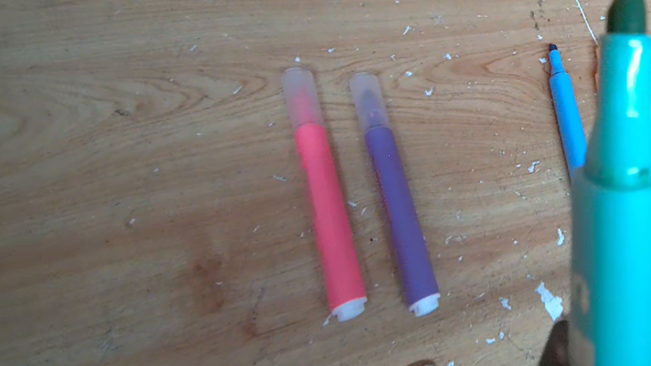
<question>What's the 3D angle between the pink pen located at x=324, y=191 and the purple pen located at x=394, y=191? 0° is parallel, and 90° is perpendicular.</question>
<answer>1°</answer>
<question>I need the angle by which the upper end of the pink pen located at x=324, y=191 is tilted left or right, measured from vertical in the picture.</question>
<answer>13° left</answer>
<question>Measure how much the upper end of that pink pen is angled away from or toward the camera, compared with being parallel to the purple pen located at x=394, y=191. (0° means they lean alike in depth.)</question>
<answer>1° away from the camera</answer>
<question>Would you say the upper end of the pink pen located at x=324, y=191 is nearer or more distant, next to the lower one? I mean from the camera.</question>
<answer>more distant</answer>
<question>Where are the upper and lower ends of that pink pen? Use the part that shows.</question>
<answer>x=296, y=67 and x=354, y=317</answer>
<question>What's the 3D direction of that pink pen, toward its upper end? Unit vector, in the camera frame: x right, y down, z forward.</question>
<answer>(-0.23, -0.89, 0.39)</answer>
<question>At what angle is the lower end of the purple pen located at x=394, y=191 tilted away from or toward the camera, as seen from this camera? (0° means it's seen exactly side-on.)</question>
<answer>21° toward the camera</answer>
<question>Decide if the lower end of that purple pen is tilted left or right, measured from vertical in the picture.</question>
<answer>right</answer>
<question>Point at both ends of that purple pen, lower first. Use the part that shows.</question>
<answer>x=427, y=314 and x=362, y=72</answer>
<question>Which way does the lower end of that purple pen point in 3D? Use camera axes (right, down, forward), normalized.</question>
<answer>(0.22, 0.90, -0.38)</answer>
